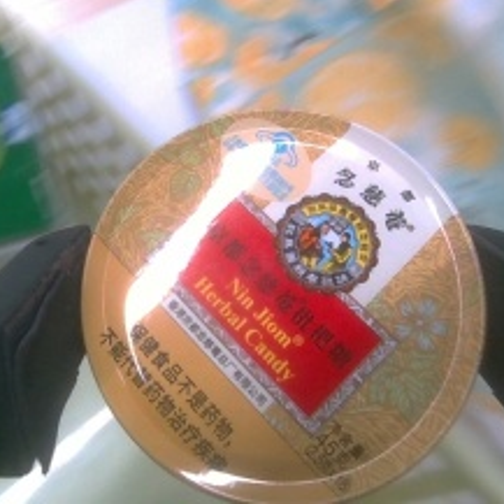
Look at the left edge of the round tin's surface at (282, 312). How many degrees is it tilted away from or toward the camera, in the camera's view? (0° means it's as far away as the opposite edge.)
Toward by 5°
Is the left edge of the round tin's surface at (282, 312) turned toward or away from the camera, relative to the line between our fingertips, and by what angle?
Away by 1°
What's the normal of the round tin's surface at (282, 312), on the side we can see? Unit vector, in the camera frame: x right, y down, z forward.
[0.03, -0.19, -0.98]
